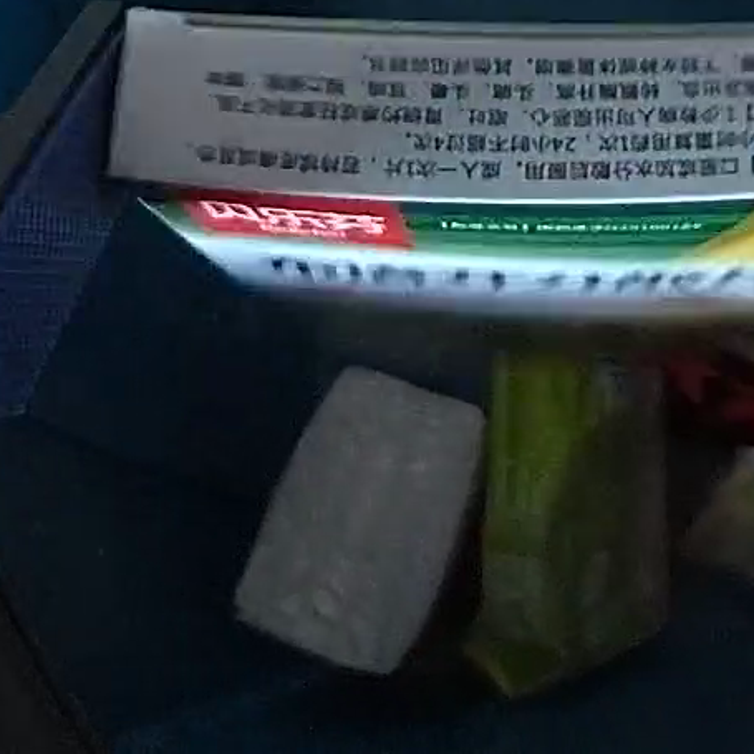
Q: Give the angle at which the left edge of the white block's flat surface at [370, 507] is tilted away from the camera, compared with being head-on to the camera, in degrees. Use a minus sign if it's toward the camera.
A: 9
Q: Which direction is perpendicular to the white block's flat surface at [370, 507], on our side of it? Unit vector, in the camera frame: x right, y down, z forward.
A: x=-0.15, y=-0.19, z=-0.97
